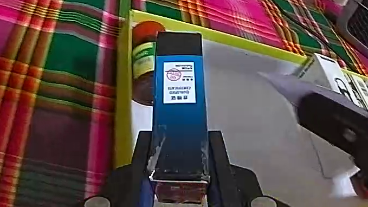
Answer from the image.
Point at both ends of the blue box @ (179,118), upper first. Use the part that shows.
(178,32) and (180,203)
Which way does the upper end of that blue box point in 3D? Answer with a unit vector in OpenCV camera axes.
x=-0.02, y=-0.89, z=0.46
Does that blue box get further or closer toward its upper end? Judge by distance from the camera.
further
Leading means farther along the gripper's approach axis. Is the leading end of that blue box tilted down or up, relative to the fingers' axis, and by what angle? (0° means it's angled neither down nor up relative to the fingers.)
39° up
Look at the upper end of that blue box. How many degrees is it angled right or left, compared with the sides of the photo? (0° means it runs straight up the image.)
1° left
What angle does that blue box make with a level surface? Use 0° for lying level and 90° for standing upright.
12°
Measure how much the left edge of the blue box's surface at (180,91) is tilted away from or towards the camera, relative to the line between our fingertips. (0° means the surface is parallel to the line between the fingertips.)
3° away
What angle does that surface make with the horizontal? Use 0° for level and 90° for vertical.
30°
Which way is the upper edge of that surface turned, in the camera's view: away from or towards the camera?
away
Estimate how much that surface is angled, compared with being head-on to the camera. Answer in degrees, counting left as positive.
3
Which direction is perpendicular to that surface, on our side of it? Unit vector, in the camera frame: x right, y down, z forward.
x=-0.03, y=-0.41, z=-0.91
